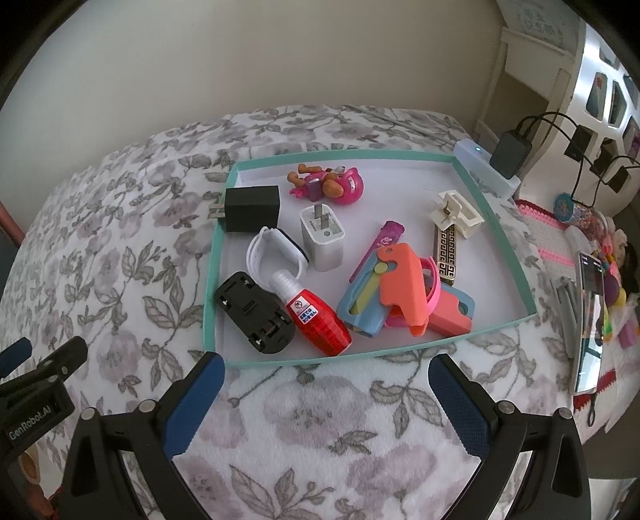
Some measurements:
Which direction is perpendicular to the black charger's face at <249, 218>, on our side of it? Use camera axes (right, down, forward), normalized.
x=0.12, y=0.79, z=-0.60

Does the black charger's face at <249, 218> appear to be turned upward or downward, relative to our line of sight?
downward

